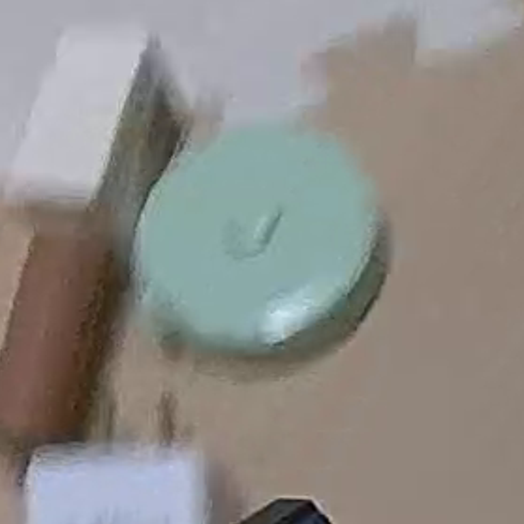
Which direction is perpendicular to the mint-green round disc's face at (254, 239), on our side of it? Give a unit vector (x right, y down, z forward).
[-0.21, -0.50, -0.84]

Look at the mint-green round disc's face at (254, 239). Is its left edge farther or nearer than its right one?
Farther

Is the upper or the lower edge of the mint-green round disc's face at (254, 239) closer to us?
Lower

